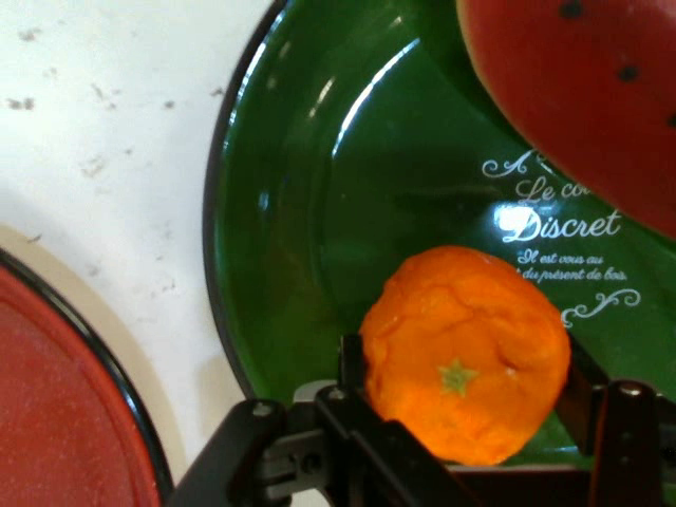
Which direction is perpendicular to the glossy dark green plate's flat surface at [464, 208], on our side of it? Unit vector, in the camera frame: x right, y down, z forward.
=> x=-0.06, y=0.10, z=-0.99
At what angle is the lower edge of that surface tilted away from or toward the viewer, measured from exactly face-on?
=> away from the viewer by 2 deg
